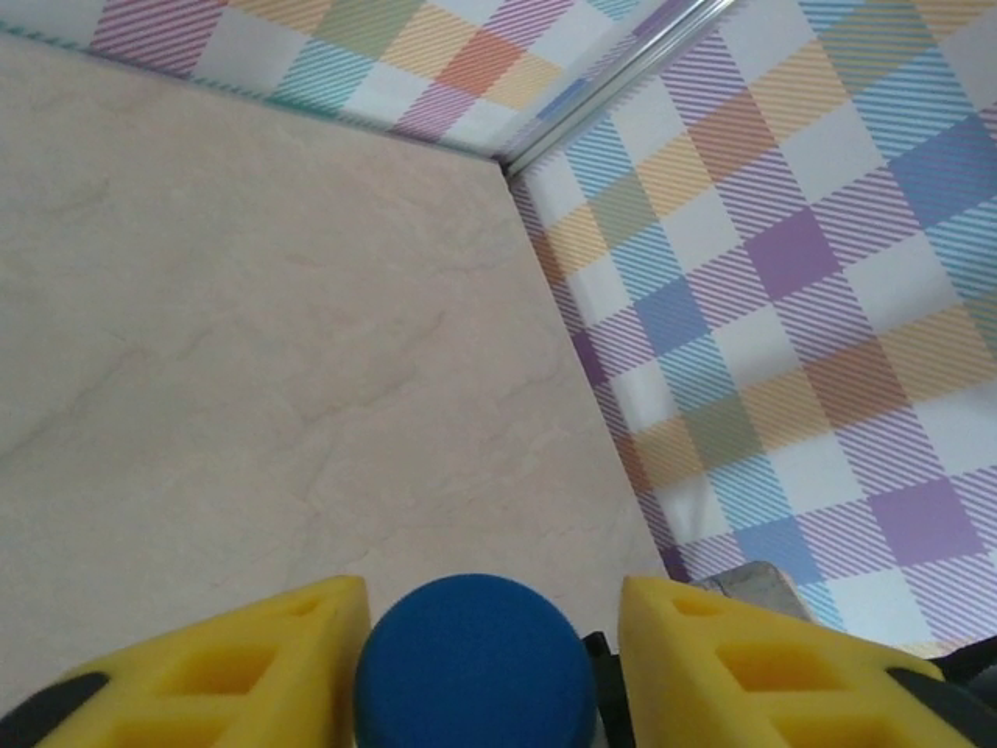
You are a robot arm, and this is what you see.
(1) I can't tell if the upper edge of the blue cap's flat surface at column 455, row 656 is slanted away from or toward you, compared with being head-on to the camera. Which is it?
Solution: Away
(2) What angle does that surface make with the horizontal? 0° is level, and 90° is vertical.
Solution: 38 deg
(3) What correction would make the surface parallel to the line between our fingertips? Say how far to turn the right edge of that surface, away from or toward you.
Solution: Turn it 6 deg toward me
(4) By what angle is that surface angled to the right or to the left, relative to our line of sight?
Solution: 4 deg right
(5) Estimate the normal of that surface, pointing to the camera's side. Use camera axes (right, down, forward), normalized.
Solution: (0.12, -0.67, -0.73)
